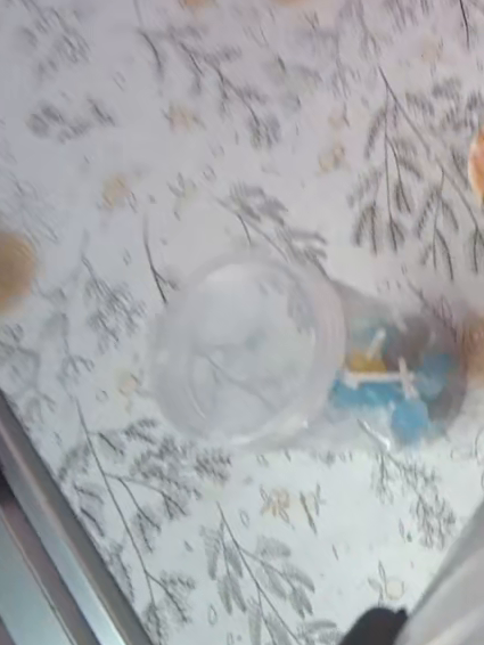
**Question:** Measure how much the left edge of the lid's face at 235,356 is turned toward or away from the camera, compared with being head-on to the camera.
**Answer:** 35° away from the camera

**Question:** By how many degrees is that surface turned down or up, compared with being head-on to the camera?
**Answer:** 9° up

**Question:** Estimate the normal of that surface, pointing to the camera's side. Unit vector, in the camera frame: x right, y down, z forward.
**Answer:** [-0.56, -0.16, -0.82]

